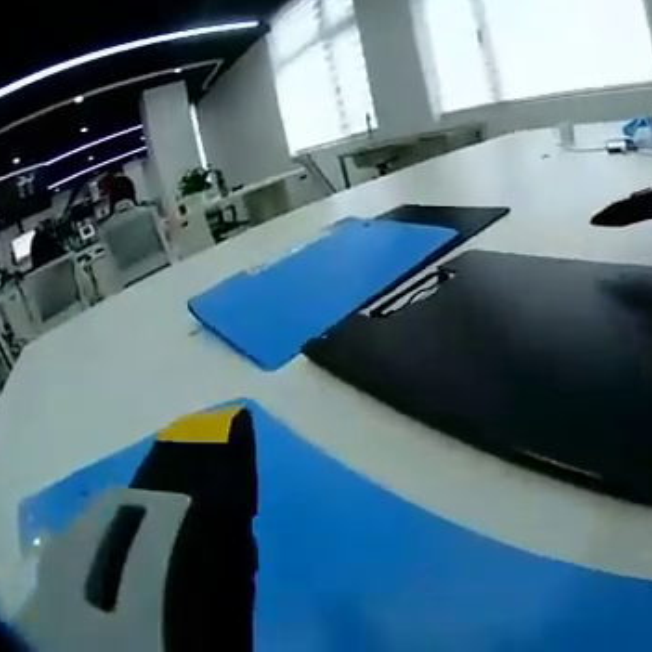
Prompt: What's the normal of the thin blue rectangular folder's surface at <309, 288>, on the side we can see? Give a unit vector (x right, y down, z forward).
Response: [-0.28, -0.80, -0.52]

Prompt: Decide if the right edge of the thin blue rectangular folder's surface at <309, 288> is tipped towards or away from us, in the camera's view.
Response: Towards.

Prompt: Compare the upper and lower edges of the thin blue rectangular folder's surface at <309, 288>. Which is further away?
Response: Upper.

